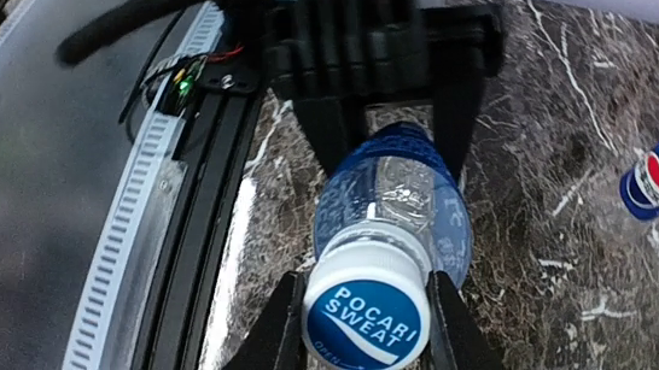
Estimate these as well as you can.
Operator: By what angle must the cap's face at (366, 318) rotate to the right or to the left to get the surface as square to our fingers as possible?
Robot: 0 degrees
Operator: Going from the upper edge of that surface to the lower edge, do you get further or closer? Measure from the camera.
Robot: further
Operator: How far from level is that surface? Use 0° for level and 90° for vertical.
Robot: 38 degrees
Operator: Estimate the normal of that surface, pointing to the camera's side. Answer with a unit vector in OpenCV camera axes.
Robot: [-0.08, 0.21, -0.97]
